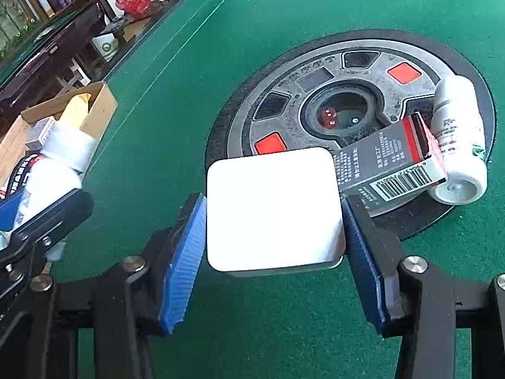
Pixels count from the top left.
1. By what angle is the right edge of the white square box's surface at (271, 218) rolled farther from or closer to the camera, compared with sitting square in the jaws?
7° closer to the camera.
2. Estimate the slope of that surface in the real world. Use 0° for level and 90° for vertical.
20°.
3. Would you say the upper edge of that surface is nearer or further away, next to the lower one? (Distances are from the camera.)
Further away.
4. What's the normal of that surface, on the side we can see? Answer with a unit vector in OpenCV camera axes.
(-0.17, -0.34, -0.92)
